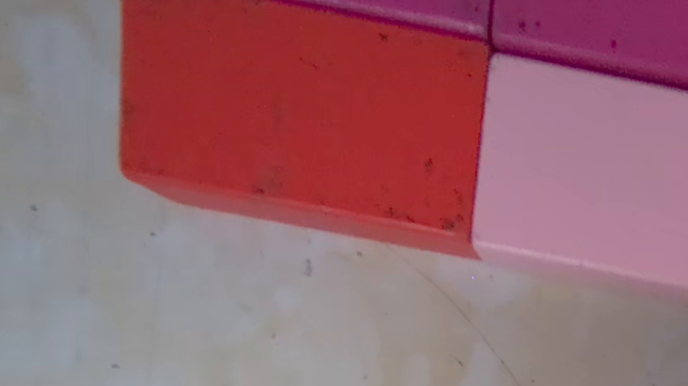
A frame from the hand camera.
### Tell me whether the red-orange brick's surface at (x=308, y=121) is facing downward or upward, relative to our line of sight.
upward

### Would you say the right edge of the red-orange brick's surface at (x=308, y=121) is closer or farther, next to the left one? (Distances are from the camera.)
closer

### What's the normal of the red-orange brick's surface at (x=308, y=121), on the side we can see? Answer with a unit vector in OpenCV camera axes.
(-0.38, -0.28, -0.88)

